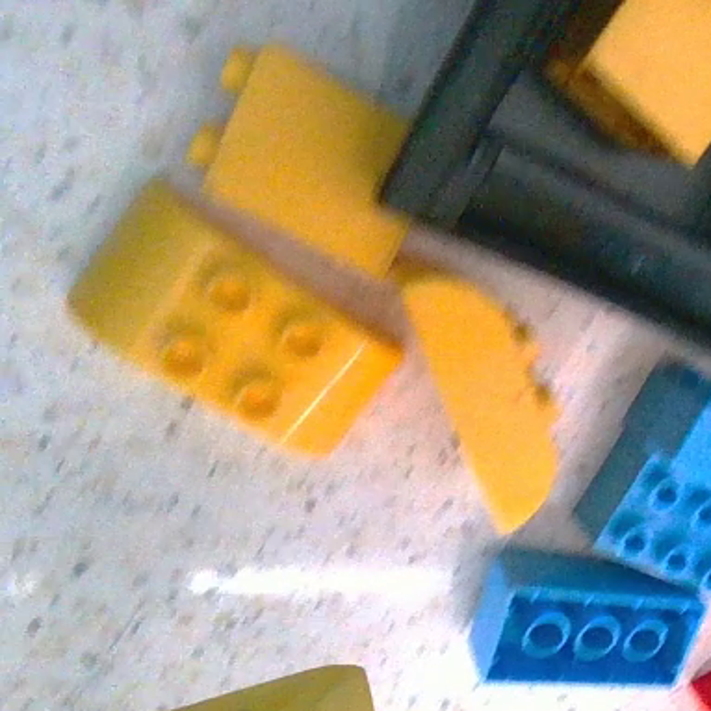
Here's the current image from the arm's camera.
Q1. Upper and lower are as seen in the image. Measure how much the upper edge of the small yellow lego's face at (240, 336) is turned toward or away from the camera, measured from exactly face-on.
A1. 14° toward the camera.

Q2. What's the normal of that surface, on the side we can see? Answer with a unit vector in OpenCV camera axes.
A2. (0.02, 0.26, -0.97)

